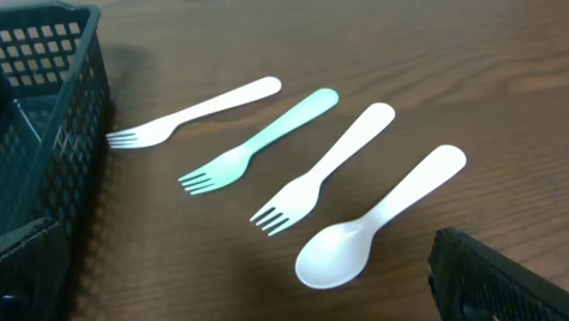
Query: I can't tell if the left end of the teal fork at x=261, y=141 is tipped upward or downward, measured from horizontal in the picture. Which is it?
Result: Down.
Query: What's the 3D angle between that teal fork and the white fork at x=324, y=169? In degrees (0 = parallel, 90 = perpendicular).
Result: 6°.
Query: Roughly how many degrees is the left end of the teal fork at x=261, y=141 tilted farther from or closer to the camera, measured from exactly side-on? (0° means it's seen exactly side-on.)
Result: Closer by 27°.
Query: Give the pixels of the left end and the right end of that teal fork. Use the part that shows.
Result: x=187, y=193 and x=334, y=90
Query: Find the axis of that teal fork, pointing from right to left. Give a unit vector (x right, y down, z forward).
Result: [-0.71, 0.54, -0.45]
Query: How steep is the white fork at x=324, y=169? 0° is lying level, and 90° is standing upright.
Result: 0°.
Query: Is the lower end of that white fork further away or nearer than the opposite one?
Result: Nearer.
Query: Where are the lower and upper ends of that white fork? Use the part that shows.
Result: x=262, y=233 and x=386, y=104
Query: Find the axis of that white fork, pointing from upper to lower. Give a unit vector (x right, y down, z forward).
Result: [-0.63, 0.59, -0.50]
